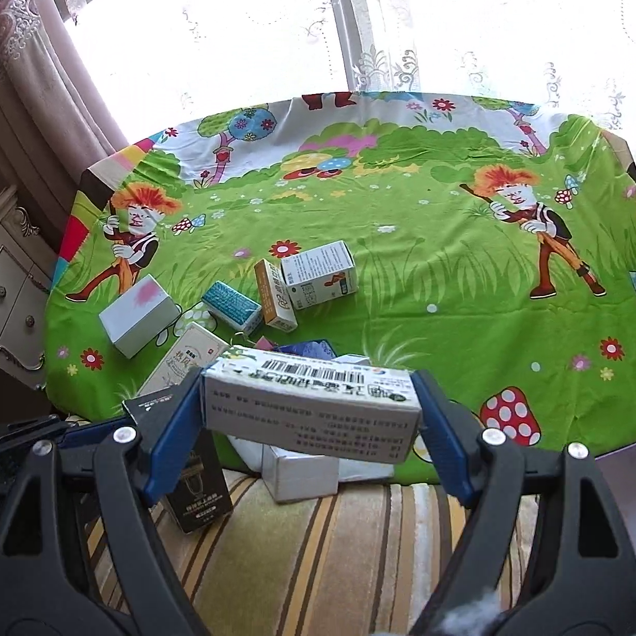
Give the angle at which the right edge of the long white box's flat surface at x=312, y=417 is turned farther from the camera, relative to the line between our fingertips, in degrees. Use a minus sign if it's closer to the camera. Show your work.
Normal (right, down, forward): [-0.14, 0.25, -0.96]
Line between the fingertips: [1.00, 0.00, 0.03]
Result: -10

